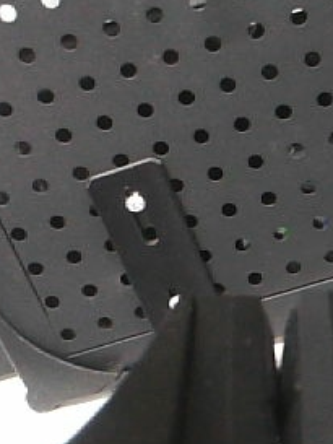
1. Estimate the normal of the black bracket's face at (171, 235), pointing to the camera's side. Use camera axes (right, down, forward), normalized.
[-0.11, 0.44, -0.89]
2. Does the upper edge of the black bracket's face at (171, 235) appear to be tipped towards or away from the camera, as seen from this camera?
Towards.
